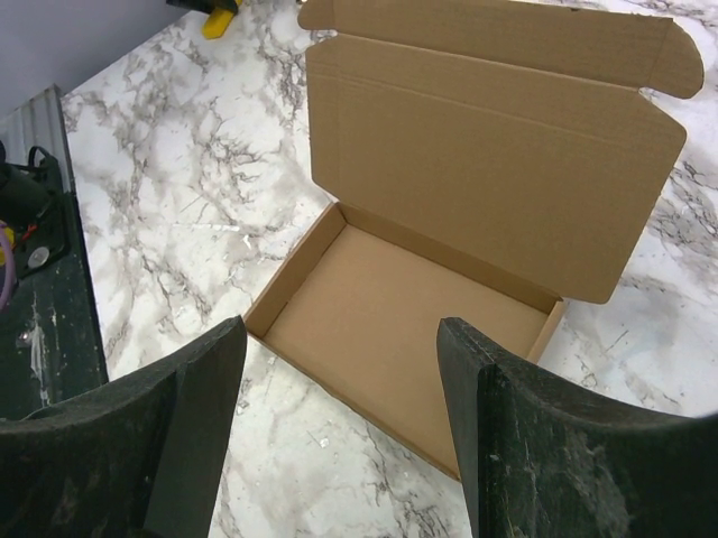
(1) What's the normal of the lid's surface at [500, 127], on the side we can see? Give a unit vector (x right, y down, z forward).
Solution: (-0.64, 0.46, -0.62)
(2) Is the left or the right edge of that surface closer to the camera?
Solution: Right.
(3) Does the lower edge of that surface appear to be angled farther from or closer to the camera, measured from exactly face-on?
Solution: Farther.
